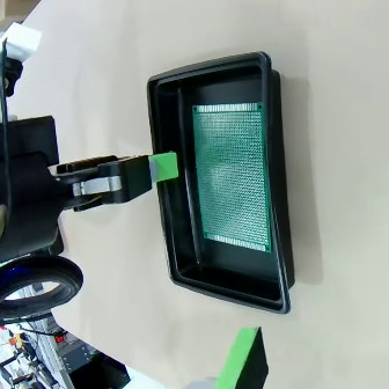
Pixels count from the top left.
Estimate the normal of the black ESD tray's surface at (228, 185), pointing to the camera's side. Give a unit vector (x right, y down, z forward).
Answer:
[-0.74, 0.22, -0.63]
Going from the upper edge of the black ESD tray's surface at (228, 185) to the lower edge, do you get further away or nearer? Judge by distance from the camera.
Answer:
Further away.
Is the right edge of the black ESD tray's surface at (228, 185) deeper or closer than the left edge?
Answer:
Closer.
